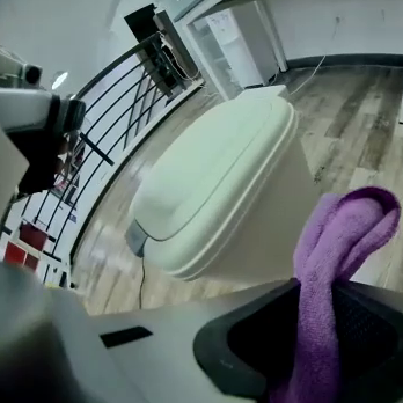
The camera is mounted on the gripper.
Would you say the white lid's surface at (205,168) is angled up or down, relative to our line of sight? up
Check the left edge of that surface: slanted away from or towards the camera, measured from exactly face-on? away from the camera
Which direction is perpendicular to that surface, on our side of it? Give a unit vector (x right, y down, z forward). x=-0.65, y=-0.51, z=-0.57
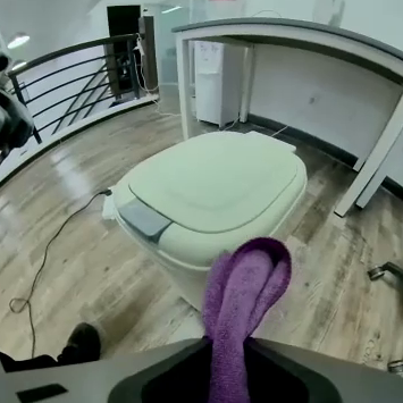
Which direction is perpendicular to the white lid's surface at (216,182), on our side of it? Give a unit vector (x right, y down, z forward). x=-0.05, y=-0.76, z=-0.65
